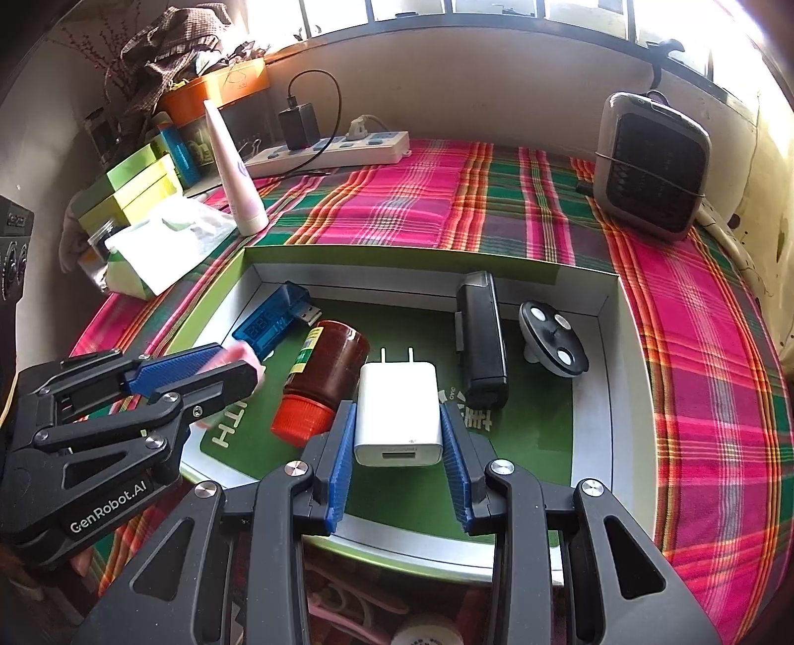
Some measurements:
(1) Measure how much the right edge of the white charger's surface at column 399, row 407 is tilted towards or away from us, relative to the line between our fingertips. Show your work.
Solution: Normal (right, down, forward): [-0.03, -0.74, -0.67]
Line between the fingertips: [1.00, 0.00, 0.01]
Result: 2 degrees towards
